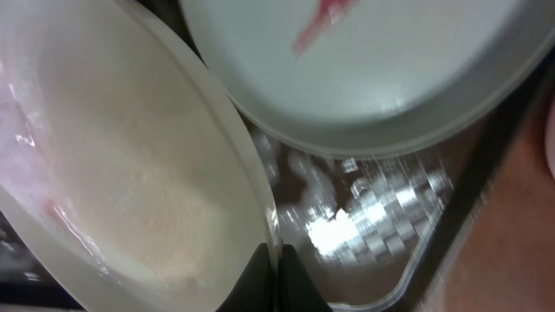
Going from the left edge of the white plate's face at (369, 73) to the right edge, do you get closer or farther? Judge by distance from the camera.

farther

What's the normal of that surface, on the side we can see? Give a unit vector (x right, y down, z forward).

x=0.08, y=0.38, z=-0.92

